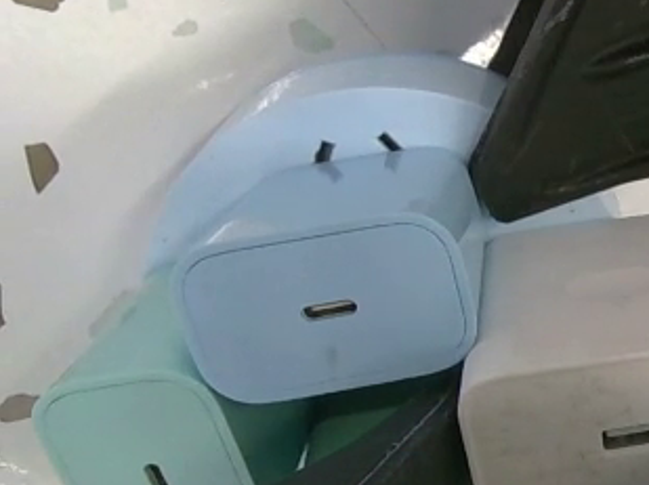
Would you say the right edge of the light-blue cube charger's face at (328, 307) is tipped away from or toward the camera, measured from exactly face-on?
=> toward
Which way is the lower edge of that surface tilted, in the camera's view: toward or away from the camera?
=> away
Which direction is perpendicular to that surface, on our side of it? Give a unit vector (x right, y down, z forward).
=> (-0.21, 0.31, -0.93)
